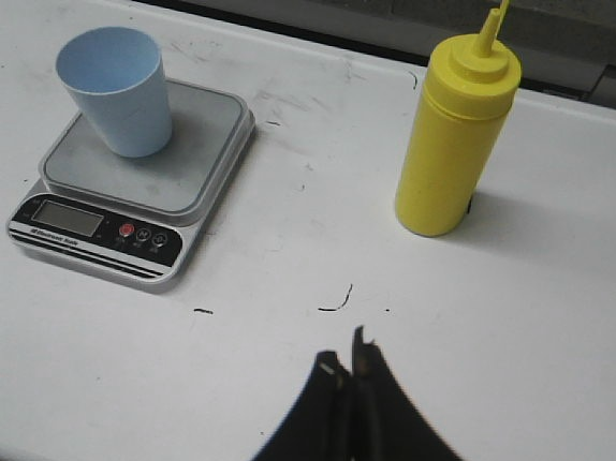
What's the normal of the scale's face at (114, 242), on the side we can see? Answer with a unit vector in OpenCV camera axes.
[-0.04, -0.45, -0.89]

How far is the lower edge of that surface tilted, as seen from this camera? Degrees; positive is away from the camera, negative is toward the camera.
-27

